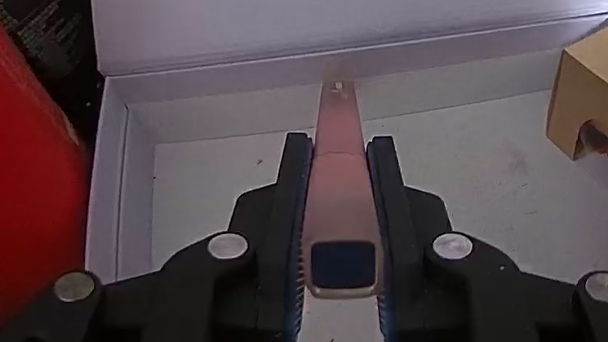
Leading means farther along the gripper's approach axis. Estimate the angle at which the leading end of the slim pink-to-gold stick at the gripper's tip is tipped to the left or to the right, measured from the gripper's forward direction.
Right by 1 degree

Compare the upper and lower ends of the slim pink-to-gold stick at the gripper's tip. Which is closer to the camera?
Lower

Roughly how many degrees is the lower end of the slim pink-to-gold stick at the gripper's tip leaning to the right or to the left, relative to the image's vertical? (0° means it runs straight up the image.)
0 degrees

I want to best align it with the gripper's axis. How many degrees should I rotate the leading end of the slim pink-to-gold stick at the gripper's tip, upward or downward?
Turn it up by 1 degree

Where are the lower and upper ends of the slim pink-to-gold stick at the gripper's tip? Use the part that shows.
(x=340, y=297) and (x=340, y=81)

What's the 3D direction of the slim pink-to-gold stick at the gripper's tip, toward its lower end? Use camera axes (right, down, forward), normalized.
(-0.07, 0.52, -0.85)

